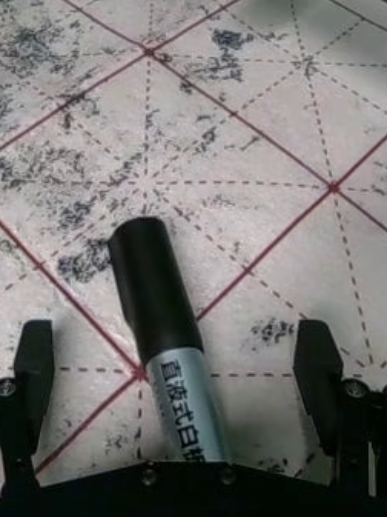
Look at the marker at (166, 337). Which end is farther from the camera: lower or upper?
Upper.
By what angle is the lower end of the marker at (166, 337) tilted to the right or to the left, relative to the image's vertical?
17° right.
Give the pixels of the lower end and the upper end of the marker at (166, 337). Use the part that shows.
(206, 468) and (130, 220)
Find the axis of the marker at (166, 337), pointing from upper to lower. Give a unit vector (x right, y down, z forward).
[0.31, 0.85, -0.44]
